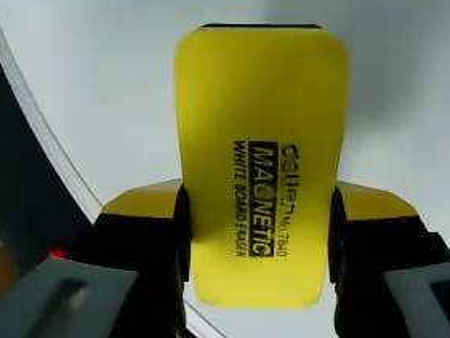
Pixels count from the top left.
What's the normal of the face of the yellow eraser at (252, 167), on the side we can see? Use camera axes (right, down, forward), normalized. [-0.13, 0.36, -0.92]
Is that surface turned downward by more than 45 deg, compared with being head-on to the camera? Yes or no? No
